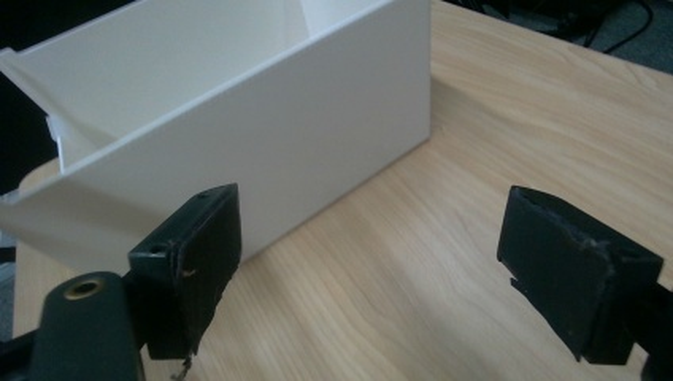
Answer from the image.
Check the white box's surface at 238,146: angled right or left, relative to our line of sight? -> Right
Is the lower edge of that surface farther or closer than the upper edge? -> Farther
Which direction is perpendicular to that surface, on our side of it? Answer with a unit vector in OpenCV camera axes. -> [0.54, 0.58, -0.60]
